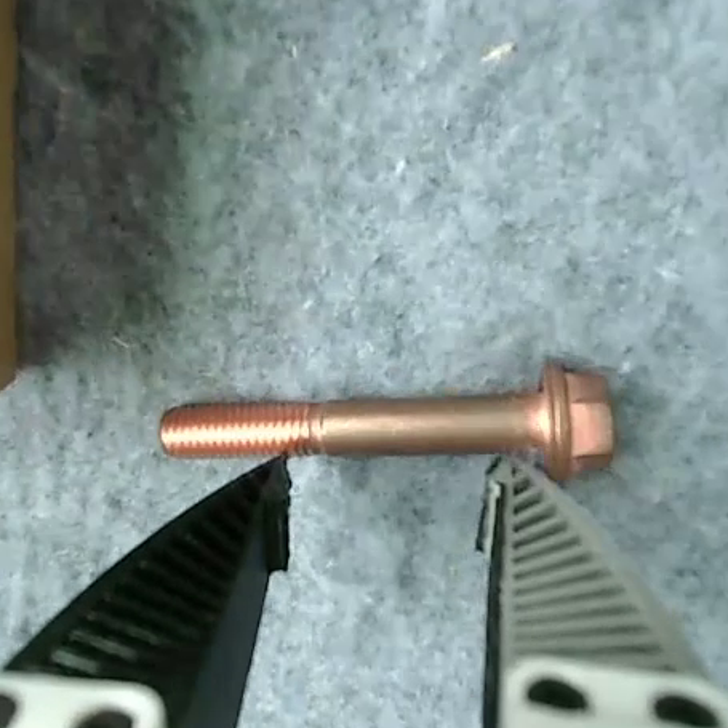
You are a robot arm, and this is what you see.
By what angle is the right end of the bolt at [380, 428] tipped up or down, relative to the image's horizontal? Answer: Up by 1°.
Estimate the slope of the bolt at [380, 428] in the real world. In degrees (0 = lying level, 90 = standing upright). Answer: 2°.
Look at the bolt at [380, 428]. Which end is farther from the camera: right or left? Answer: Left.
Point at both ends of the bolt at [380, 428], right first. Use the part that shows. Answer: [613, 423] and [159, 433]
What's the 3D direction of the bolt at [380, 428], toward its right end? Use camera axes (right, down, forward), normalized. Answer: [0.99, -0.04, -0.15]
